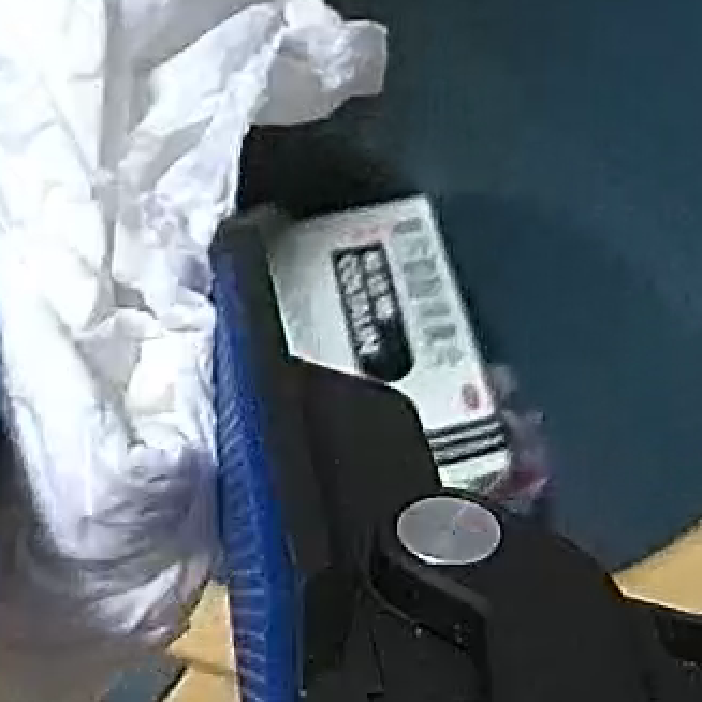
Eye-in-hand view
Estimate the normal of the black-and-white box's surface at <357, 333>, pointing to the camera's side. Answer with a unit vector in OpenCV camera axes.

(-0.07, -0.58, -0.81)

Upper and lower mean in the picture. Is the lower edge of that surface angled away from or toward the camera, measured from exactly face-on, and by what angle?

36° toward the camera

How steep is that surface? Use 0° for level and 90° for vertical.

18°

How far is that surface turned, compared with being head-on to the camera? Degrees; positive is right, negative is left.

-5

